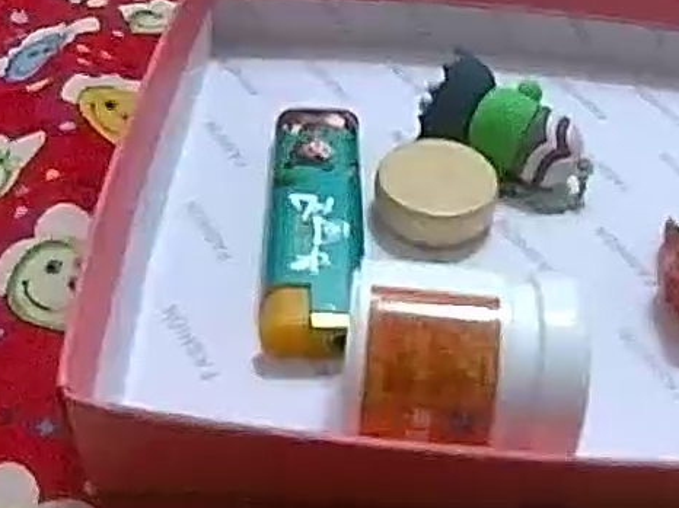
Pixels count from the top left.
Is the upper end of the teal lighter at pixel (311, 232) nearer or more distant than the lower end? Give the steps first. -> Ends: upper (320, 107); lower (304, 358)
Axis, lower to upper (right, down, forward): x=0.02, y=-0.73, z=0.69
Result: More distant
